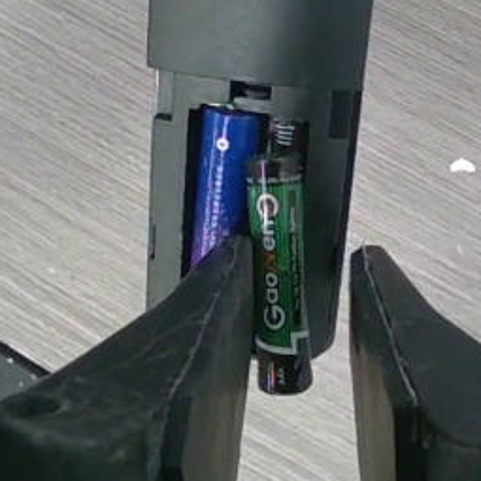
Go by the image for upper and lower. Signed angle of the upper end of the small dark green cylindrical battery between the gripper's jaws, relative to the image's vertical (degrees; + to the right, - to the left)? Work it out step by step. Ends: upper (276, 155); lower (282, 393)
Result: -1
